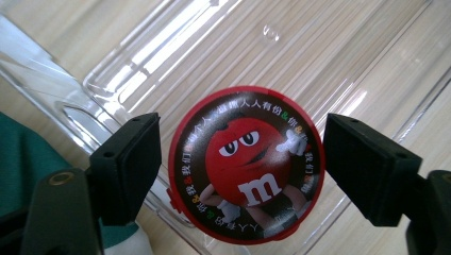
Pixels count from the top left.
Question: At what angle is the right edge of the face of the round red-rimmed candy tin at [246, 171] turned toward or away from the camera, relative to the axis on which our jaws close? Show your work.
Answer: Normal (right, down, forward): x=0.04, y=-0.06, z=-1.00
Line between the fingertips: x=1.00, y=0.00, z=0.00
Result: Away by 2°

